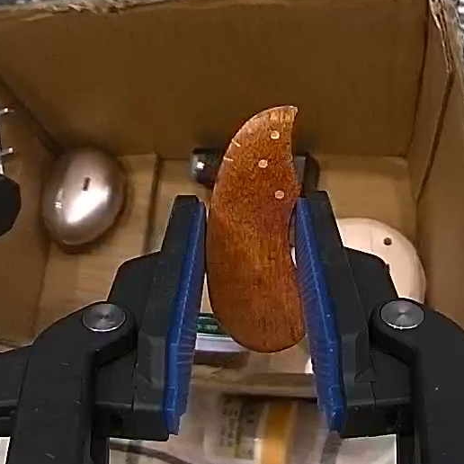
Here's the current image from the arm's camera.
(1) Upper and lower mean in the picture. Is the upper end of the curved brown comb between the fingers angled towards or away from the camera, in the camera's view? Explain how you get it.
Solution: Ends: upper (256, 105); lower (253, 353)
Axis, lower to upper (right, down, forward): (0.01, -0.98, -0.19)
Result: Towards the camera.
